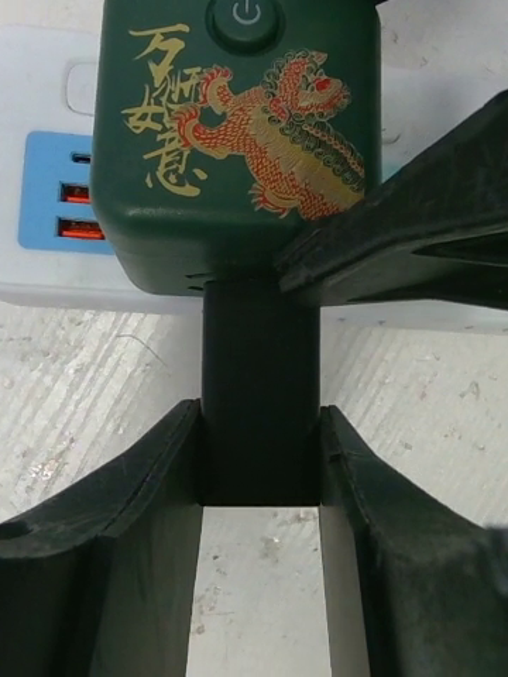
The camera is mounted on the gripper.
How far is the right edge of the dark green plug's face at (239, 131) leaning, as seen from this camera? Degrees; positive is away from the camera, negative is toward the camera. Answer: -1
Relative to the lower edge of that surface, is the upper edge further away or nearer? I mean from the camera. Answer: Further away.
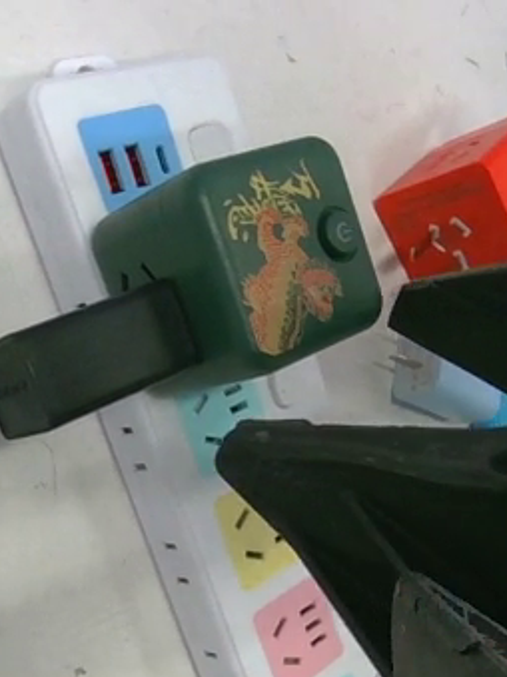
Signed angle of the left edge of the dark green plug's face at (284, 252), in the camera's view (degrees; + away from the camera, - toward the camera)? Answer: -41
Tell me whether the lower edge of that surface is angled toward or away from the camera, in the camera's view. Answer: Toward the camera.
